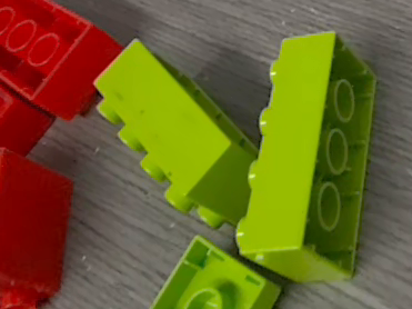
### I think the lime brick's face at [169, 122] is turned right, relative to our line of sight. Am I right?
no

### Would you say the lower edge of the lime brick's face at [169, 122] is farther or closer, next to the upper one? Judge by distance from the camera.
closer

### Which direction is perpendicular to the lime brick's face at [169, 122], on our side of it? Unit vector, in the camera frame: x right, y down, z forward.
[-0.61, -0.35, -0.71]

